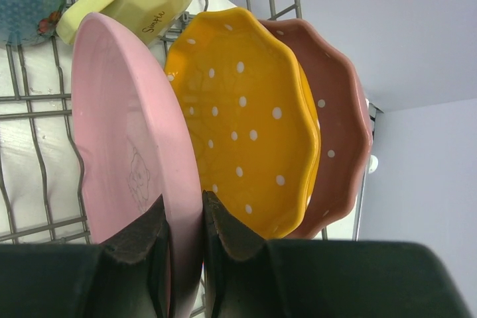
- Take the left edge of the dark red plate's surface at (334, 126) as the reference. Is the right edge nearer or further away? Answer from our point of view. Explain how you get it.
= Normal (right, down, forward): [-0.76, 0.14, -0.63]
Result: nearer
